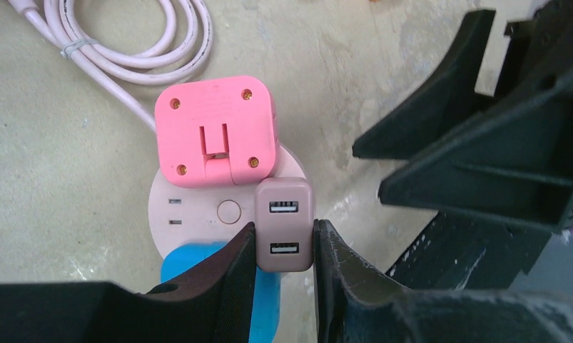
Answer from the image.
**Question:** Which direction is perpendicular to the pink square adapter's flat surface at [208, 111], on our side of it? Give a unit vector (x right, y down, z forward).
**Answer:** [-0.12, 0.00, -0.99]

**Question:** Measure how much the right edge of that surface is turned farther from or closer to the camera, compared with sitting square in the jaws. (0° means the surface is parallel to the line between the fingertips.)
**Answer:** 4 degrees closer.

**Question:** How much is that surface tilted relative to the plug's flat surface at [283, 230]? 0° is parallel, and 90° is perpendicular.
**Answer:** 5 degrees.

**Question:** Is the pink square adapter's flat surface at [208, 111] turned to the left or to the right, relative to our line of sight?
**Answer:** Left.

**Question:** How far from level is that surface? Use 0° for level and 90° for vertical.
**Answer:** 25 degrees.

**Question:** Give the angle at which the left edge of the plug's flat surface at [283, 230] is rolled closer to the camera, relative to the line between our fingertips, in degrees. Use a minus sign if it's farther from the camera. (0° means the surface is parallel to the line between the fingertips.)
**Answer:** 0

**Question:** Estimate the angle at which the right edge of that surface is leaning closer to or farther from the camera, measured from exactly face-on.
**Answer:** 4 degrees closer.

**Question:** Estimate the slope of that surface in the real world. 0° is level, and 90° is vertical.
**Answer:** 23 degrees.

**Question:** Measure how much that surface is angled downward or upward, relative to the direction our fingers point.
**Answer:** 46 degrees up.

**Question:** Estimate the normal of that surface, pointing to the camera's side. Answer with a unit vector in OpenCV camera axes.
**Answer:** [-0.06, 0.04, -1.00]

